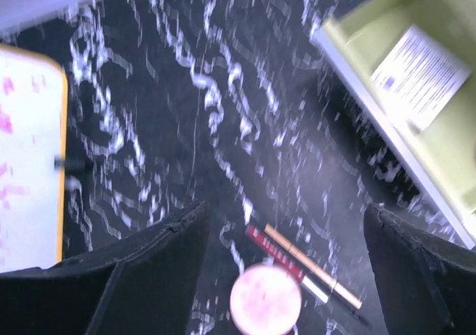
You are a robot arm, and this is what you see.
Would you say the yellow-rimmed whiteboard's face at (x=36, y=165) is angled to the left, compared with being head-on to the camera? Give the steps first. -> Normal (right, down, forward): (0.71, -0.09, -0.70)
Result: no
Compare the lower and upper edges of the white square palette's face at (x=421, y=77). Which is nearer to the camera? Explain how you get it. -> Normal (right, down, forward): (-0.23, -0.07, -0.97)
Result: lower
